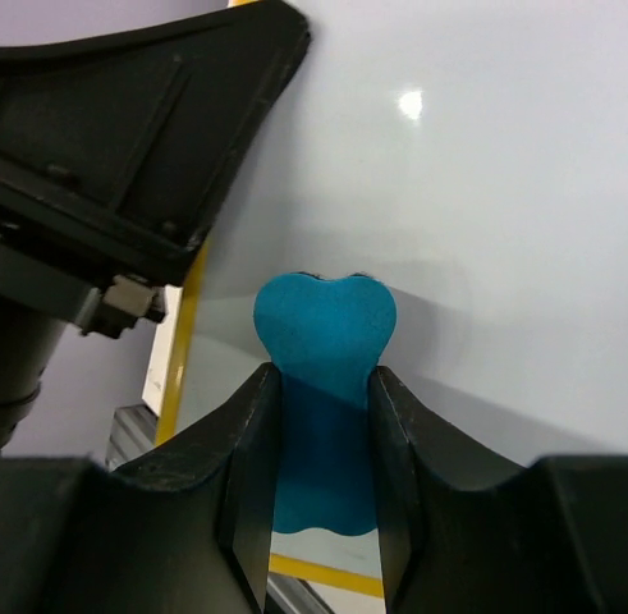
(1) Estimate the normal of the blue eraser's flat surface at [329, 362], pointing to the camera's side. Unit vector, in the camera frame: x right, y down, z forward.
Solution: (-0.04, 0.01, -1.00)
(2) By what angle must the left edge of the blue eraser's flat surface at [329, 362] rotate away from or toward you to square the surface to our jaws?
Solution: turn it toward me by 1 degree
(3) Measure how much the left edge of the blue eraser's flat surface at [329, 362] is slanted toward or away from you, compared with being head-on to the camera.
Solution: 0 degrees
